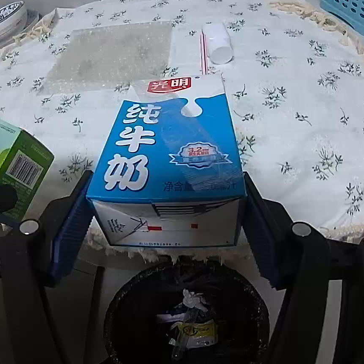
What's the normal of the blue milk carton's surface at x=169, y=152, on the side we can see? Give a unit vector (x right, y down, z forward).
[-0.07, -0.66, -0.75]
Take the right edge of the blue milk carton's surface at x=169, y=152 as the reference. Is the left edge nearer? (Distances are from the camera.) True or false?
False.
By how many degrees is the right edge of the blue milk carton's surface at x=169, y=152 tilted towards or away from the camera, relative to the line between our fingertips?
Towards the camera by 6 degrees.
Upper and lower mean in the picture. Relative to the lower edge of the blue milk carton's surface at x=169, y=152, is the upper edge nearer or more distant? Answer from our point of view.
More distant.
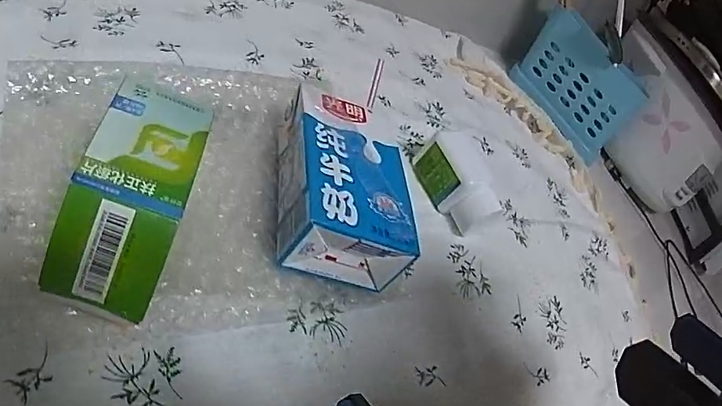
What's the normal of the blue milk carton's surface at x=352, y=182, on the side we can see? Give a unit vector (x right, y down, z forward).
[0.52, -0.60, -0.61]
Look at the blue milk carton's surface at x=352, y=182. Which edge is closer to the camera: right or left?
The left edge.
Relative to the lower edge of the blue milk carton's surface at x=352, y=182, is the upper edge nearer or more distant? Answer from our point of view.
More distant.
